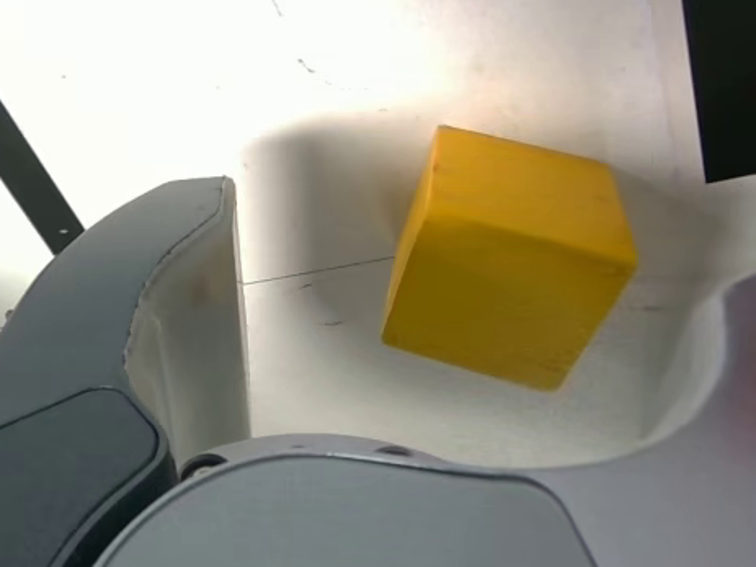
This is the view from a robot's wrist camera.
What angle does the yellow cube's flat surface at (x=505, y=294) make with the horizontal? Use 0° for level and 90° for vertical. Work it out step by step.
Normal (right, down, forward): x=-0.21, y=0.55, z=-0.81
Up: x=-0.13, y=0.62, z=-0.78
Result: 6°
